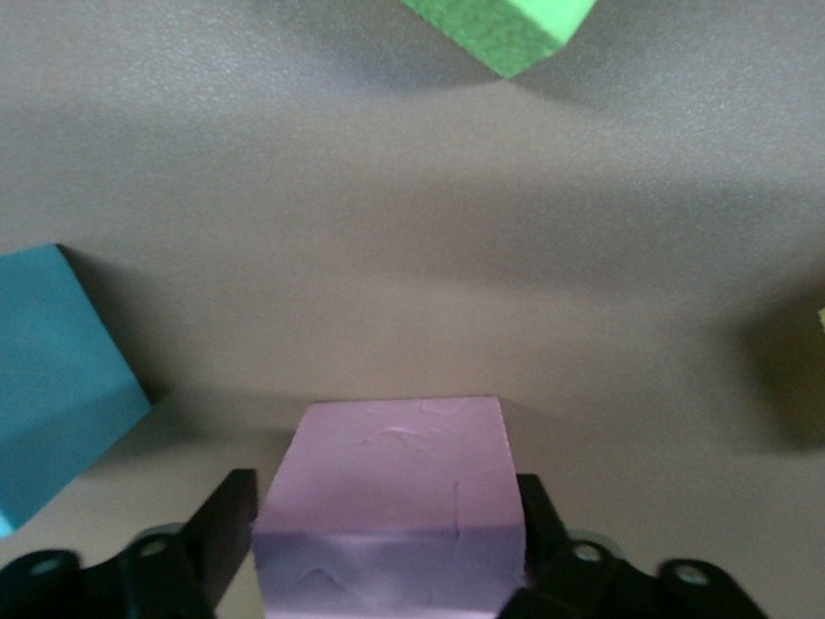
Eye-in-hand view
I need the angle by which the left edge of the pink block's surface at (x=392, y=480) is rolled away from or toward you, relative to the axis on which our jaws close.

1 degree away.

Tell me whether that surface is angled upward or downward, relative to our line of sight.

Up.

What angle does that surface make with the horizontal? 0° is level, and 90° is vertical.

90 degrees.

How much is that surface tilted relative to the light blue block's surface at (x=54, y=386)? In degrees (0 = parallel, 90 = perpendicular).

72 degrees.

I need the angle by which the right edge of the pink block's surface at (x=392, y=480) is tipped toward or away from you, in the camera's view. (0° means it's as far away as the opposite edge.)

6 degrees toward.

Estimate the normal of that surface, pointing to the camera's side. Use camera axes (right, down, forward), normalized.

x=-0.05, y=-0.95, z=-0.32

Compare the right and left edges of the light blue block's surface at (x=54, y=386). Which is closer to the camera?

Left.

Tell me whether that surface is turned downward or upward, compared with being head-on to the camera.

Up.

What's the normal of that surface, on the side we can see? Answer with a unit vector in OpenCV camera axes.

x=0.94, y=-0.32, z=-0.16

